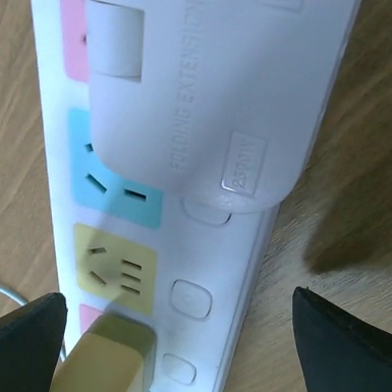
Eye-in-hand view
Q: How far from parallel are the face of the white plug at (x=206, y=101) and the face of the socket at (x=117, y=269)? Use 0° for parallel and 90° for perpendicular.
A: 1 deg
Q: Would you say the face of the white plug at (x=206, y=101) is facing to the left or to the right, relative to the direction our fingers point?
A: Left
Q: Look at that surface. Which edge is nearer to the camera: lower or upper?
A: Upper
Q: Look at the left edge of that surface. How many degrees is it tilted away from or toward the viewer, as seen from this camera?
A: 21 deg away
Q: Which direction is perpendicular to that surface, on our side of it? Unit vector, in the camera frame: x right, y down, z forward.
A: (-0.37, 0.41, -0.83)
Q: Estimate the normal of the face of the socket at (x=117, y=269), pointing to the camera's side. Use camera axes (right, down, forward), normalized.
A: (-0.38, 0.42, -0.83)
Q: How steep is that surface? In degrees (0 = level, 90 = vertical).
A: 1 deg
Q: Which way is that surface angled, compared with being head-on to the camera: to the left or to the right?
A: Left
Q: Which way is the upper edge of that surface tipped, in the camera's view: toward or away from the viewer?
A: Toward
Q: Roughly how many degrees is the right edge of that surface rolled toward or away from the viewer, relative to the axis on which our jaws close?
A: 23 deg toward
